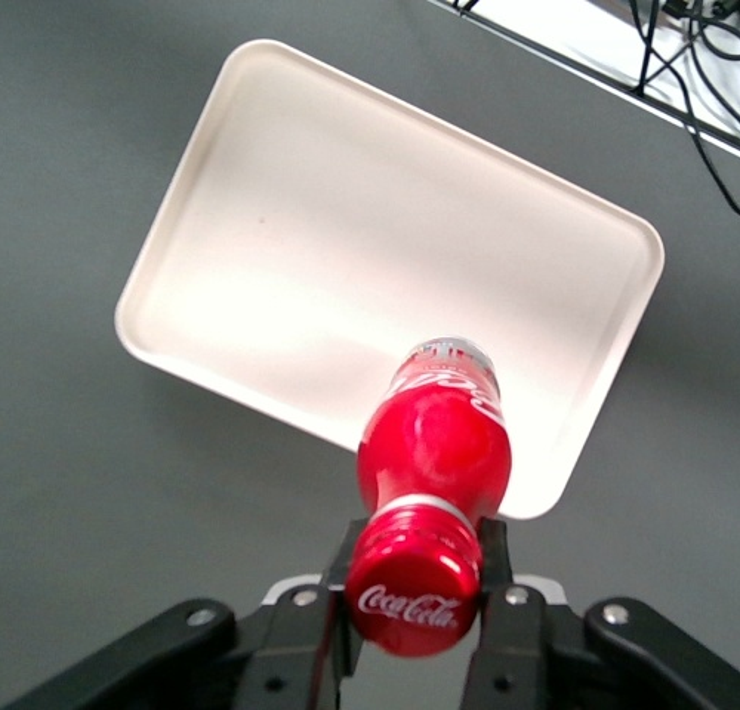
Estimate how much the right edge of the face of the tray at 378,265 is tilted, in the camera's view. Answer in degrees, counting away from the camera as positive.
-2
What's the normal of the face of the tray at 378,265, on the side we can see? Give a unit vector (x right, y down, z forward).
[-0.04, 0.03, -1.00]
